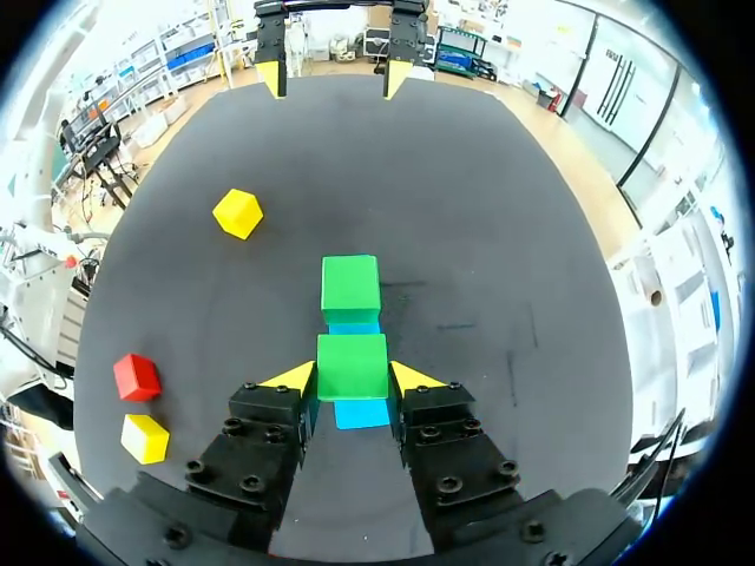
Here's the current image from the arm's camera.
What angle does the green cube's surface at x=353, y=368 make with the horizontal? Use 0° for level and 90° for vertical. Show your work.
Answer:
Normal (right, down, forward): x=0.10, y=-0.40, z=-0.91
Up: x=0.08, y=-0.43, z=-0.90
Result: 2 degrees
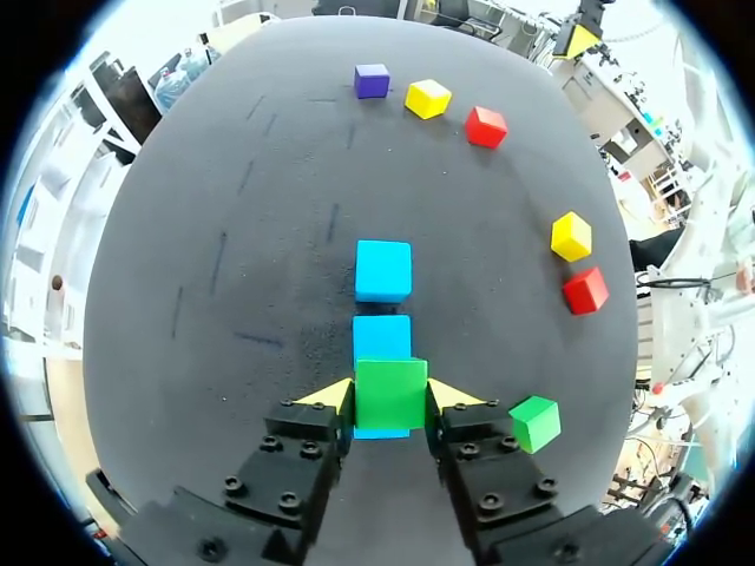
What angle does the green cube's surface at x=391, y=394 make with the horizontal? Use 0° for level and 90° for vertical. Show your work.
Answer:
Normal (right, down, forward): x=-0.02, y=-0.20, z=-0.98
Up: x=0.09, y=-0.23, z=-0.97
Result: 6 degrees
